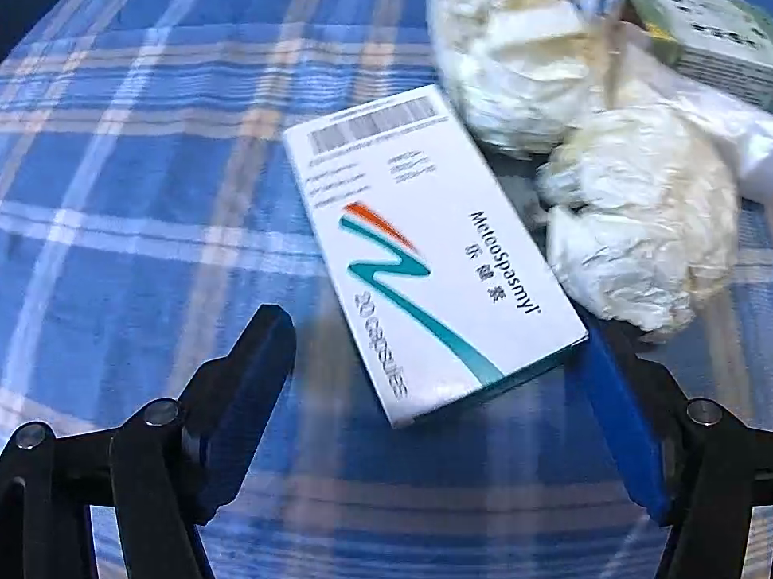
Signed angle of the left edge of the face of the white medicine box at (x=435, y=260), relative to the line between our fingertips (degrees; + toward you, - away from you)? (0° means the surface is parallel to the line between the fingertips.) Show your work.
Normal (right, down, forward): [-0.12, -0.36, -0.92]
Line between the fingertips: [1.00, 0.01, -0.09]
Result: -2
